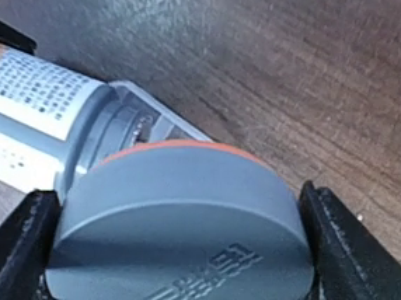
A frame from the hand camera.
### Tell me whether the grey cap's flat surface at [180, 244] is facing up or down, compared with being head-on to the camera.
down

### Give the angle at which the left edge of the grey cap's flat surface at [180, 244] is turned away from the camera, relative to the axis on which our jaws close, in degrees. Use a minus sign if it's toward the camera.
1

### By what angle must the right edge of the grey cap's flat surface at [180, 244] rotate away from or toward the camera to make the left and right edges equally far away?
0°

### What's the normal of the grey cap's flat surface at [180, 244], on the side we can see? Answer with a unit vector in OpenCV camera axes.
(0.04, 0.54, -0.84)

